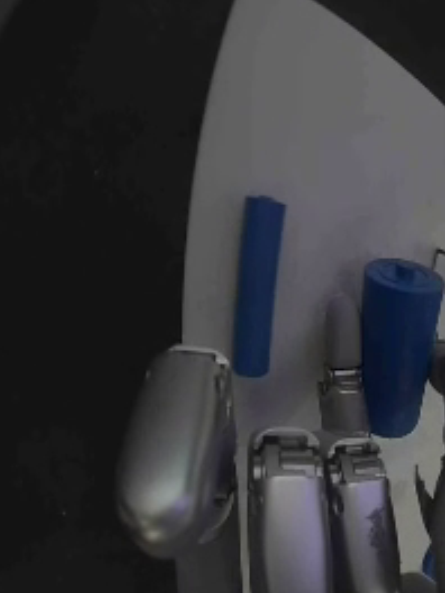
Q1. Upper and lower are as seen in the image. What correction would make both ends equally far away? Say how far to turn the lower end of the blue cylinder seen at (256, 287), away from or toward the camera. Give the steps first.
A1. Ends: lower (248, 376); upper (269, 197)
Axis, upper to lower (right, down, forward): [-0.09, 0.98, 0.18]
Result: Turn it toward the camera by 9°

